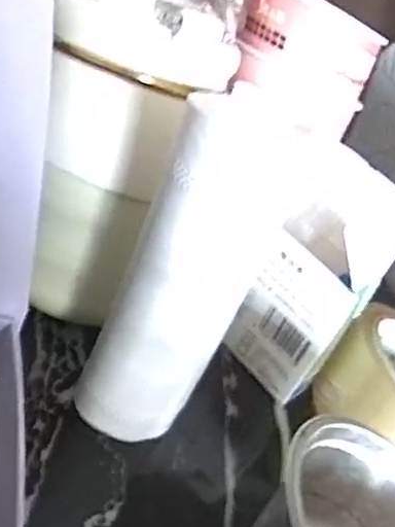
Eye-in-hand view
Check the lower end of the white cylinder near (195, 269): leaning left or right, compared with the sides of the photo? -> left
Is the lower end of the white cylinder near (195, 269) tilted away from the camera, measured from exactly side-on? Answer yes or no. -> yes
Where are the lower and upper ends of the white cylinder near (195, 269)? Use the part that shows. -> (103, 433) and (269, 100)
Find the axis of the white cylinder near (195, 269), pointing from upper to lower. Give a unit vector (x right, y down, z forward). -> [-0.44, 0.79, 0.43]
